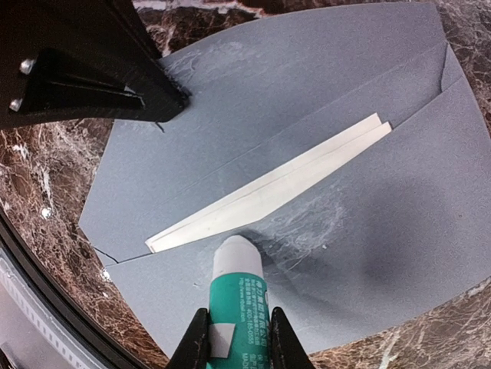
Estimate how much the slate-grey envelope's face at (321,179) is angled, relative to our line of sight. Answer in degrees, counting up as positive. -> -11
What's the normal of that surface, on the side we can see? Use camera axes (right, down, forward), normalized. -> x=-0.25, y=0.22, z=-0.94
